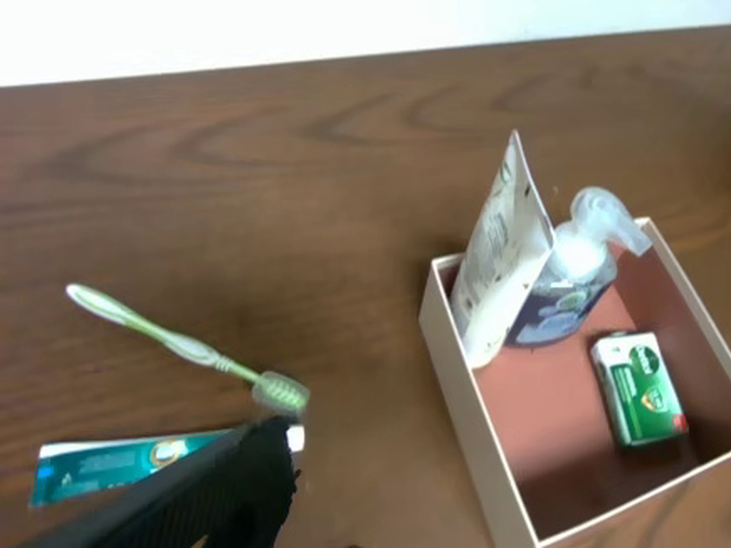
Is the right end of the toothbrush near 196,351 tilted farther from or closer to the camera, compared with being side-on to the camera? closer
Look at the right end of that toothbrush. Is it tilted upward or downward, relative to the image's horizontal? down
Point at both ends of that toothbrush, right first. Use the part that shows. 306,404 and 65,289
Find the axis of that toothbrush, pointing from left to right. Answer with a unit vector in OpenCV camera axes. x=0.85, y=0.41, z=-0.33
